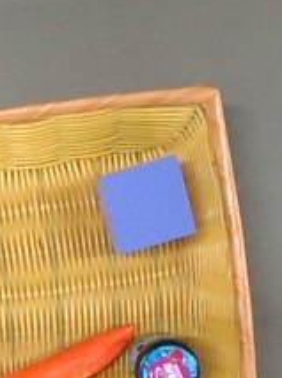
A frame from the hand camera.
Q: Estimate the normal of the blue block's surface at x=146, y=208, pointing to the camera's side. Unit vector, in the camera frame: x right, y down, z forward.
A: (0.07, -0.09, -0.99)
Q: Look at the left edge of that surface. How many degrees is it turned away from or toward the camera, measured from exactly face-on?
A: 4° toward the camera
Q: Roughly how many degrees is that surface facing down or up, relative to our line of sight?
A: 4° up
